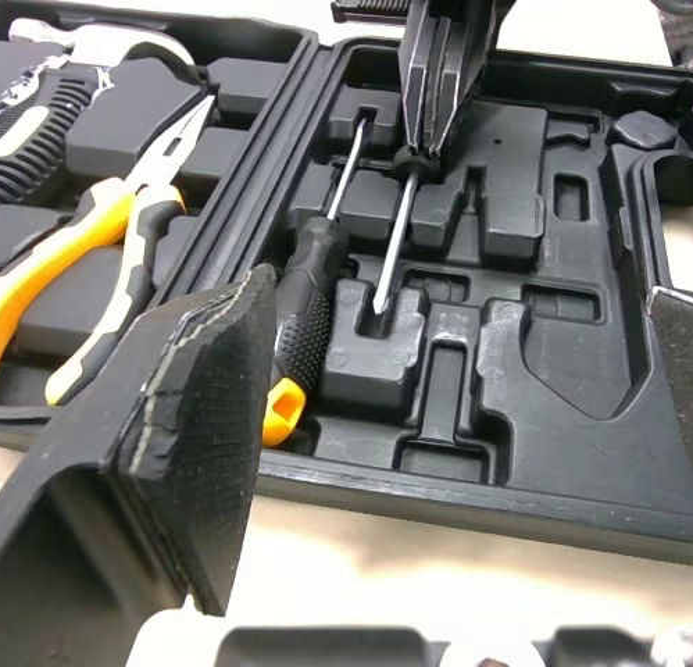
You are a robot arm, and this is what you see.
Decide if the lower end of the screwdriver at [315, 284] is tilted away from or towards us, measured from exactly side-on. towards us
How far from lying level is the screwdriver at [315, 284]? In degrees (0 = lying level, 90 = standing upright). 1 degree
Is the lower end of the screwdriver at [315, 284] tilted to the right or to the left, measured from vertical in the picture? to the left
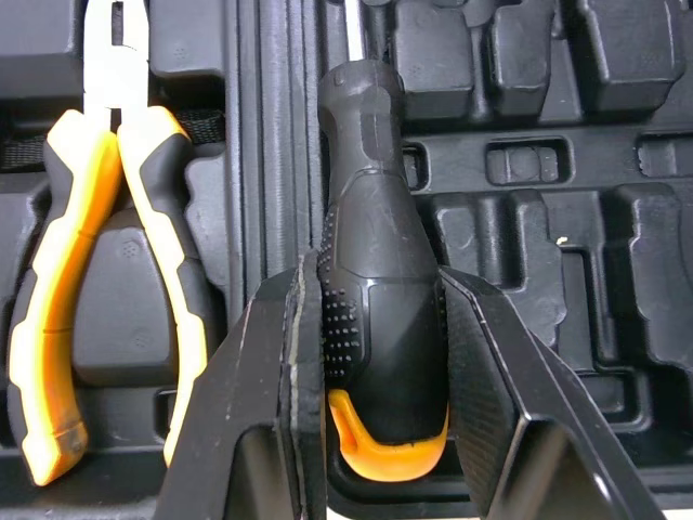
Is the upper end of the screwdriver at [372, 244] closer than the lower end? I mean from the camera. no
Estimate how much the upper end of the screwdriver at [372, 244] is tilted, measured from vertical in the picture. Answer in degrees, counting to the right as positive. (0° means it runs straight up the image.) -6
